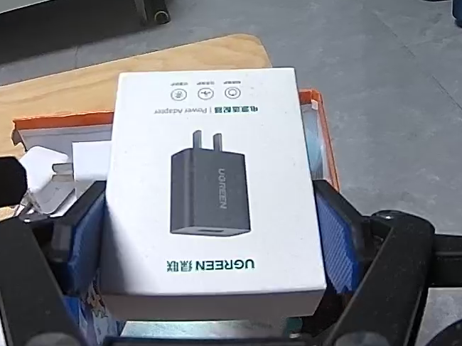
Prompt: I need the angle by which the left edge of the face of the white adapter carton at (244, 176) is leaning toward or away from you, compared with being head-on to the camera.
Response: 0°

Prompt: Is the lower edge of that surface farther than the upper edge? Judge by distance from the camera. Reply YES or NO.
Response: NO

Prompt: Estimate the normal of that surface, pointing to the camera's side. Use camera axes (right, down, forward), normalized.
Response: (-0.01, -0.57, -0.82)

